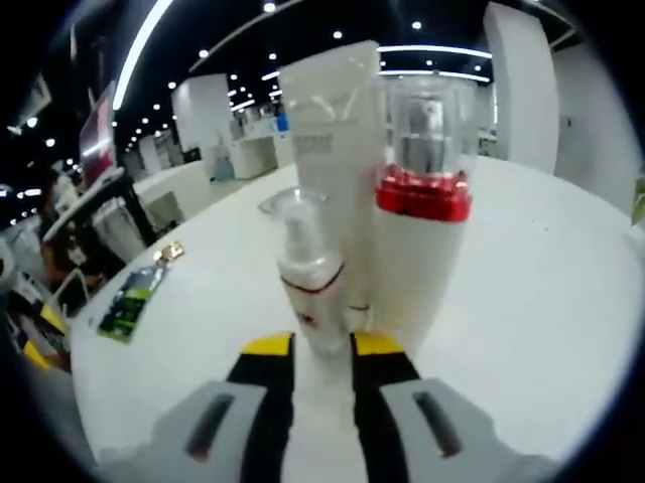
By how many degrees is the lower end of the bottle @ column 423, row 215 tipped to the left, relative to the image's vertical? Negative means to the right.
8
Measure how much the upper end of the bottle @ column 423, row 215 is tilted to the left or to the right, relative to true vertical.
3° to the right
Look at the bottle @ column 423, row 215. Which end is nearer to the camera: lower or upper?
the upper end
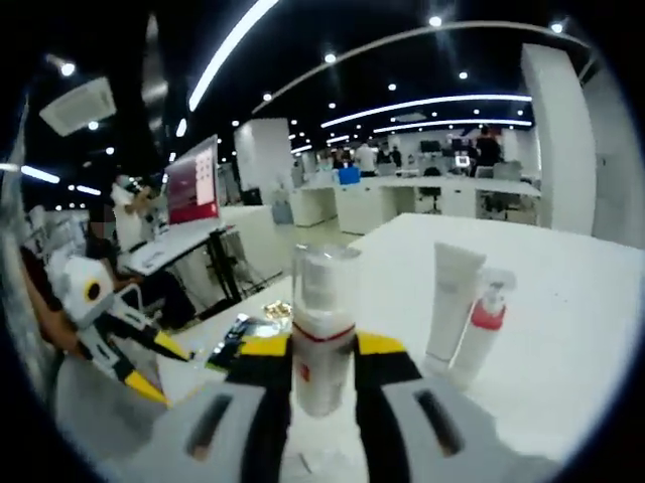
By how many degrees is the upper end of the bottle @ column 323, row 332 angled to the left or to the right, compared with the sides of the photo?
3° to the right
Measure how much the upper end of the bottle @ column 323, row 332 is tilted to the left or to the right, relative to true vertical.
13° to the right
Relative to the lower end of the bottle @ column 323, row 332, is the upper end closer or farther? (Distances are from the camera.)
closer
